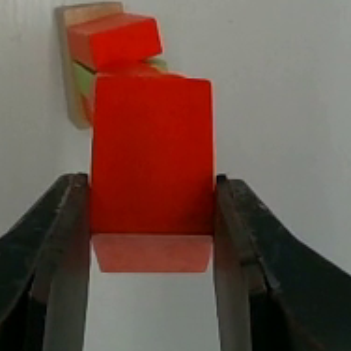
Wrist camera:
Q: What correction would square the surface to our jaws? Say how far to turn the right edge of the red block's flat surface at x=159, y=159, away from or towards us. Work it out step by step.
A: Normal (right, down, forward): x=0.08, y=-0.21, z=-0.97
Line between the fingertips: x=1.00, y=-0.01, z=0.01
Result: turn it 4 degrees towards us
